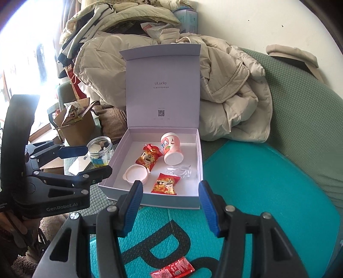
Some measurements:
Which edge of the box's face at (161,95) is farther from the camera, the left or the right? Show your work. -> Normal (right, down, forward): [-0.10, 0.29, -0.95]
Result: left
